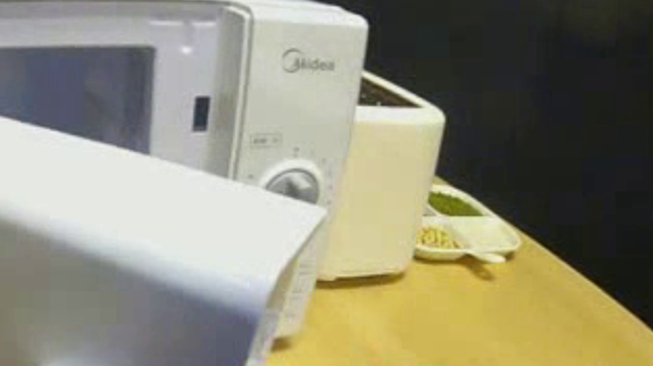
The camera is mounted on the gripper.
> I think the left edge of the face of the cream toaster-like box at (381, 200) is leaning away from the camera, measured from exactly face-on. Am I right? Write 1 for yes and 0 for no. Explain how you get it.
Normal (right, down, forward): [0.43, 0.41, -0.81]
Result: 0
